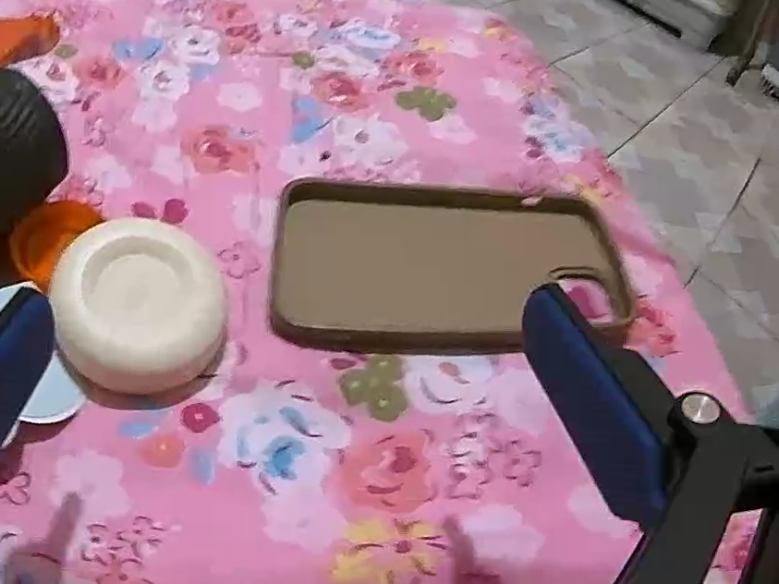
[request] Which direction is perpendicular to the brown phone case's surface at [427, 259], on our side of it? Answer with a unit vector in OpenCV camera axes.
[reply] (0.21, -0.59, -0.78)
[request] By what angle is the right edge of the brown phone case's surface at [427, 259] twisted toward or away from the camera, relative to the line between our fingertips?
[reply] Away by 4°.
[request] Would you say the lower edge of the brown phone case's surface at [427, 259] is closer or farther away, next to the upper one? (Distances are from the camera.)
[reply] Closer.
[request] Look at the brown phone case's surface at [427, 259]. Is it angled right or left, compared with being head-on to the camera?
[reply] Right.
